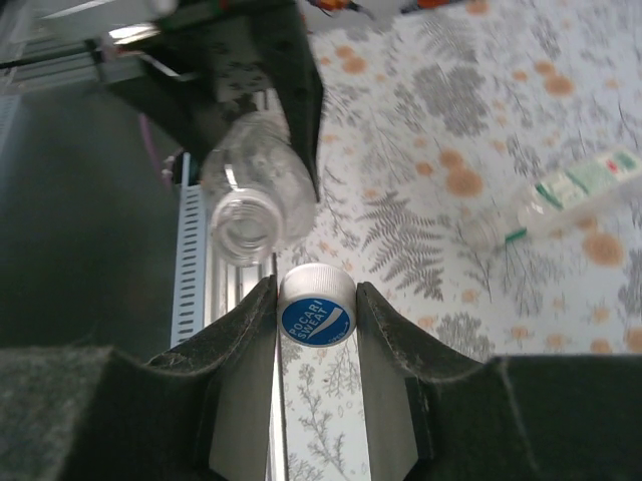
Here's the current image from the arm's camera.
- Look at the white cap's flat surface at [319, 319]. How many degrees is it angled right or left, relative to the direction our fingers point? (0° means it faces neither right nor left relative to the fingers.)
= 1 degree left.
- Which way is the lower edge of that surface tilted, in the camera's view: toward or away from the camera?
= Away from the camera.
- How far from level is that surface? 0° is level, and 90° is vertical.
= 59 degrees.
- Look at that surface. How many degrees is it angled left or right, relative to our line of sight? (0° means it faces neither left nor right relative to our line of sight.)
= 2 degrees left.
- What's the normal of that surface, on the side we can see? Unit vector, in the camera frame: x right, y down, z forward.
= [-0.03, 0.52, -0.85]
